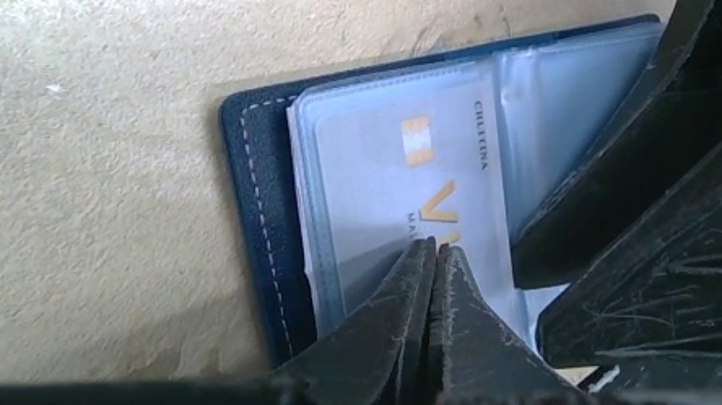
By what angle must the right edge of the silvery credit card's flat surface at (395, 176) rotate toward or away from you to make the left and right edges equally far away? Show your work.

Normal (right, down, forward): [0.53, 0.14, -0.83]
Result: Turn it 36 degrees toward me

